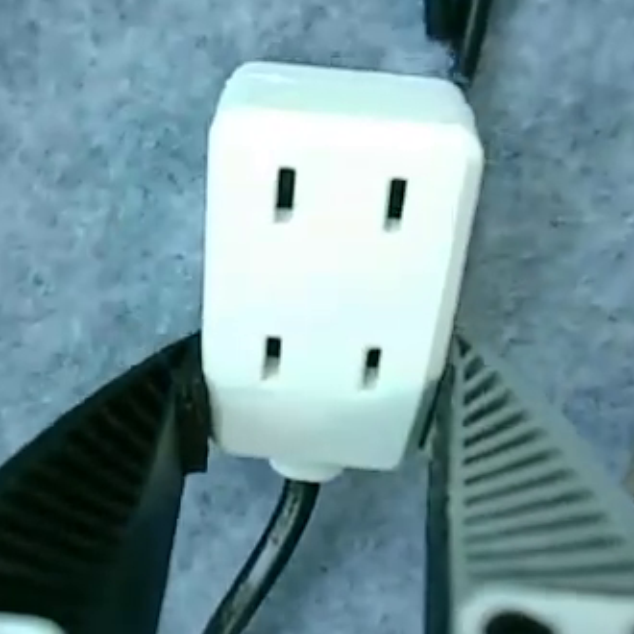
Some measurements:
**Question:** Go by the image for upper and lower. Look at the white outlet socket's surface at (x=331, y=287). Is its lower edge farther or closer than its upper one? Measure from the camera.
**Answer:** Farther

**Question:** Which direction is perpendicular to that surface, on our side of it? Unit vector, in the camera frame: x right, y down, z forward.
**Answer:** [-0.01, 0.58, -0.81]

